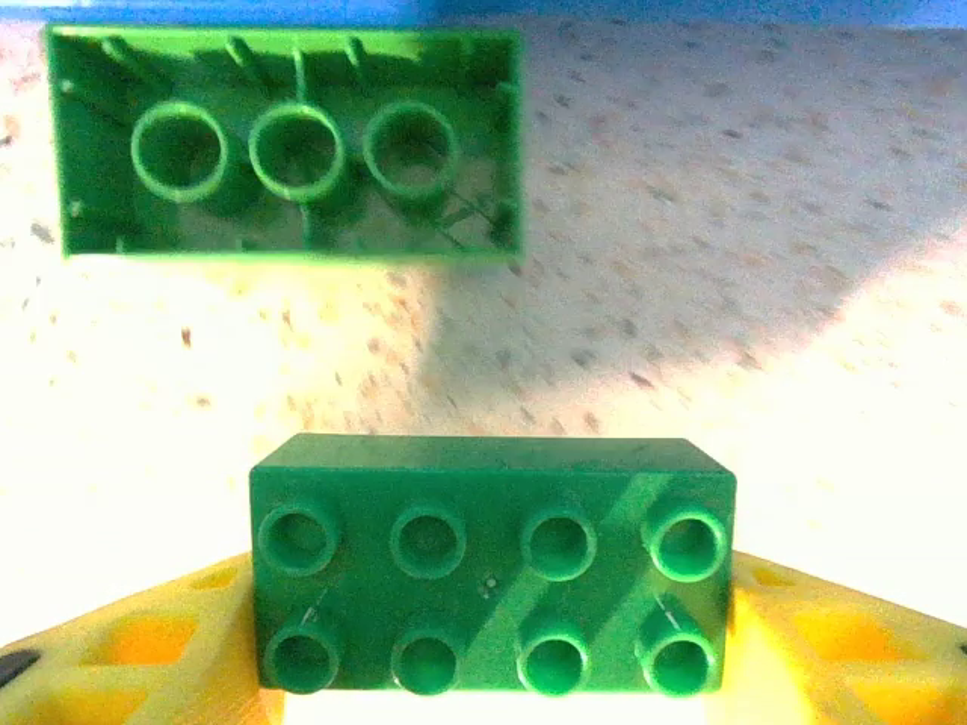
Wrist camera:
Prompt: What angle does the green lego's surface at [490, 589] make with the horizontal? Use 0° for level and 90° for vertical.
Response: 5°.

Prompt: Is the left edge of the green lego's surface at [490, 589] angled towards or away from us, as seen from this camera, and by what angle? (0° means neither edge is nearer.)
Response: 0°.

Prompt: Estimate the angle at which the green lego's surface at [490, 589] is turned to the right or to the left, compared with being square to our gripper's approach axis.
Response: 0°.

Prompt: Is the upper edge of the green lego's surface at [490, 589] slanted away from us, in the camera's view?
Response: No.

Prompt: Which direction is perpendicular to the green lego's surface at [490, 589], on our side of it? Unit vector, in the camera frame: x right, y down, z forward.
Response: x=-0.01, y=0.10, z=-1.00

